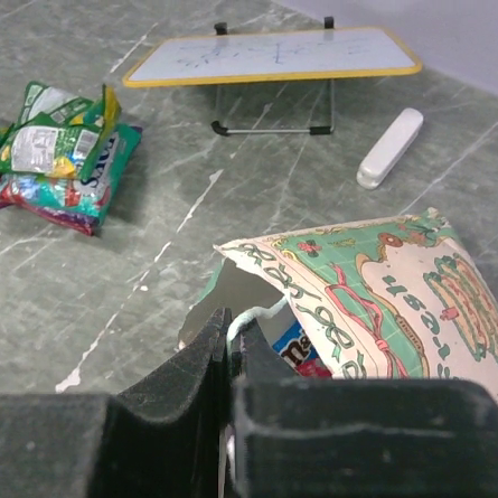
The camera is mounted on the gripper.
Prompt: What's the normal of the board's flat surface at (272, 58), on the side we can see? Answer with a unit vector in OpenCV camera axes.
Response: [-0.07, -0.81, -0.58]

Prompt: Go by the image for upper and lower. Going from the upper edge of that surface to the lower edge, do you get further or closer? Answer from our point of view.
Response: closer

